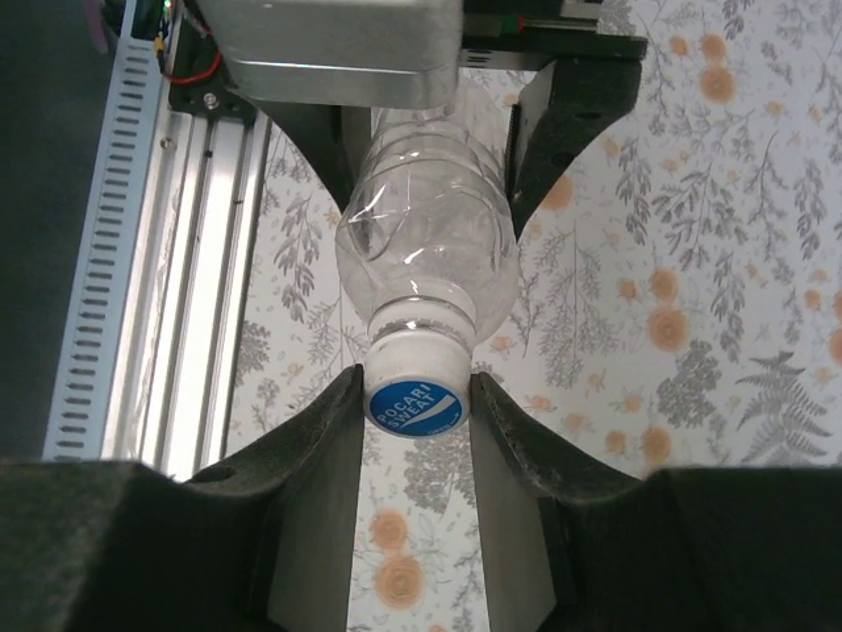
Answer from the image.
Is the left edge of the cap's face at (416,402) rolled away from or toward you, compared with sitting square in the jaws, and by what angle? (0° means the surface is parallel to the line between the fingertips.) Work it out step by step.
Normal (right, down, forward): x=-0.01, y=0.59, z=-0.80
Line between the fingertips: x=1.00, y=0.00, z=-0.01
Result: 0 degrees

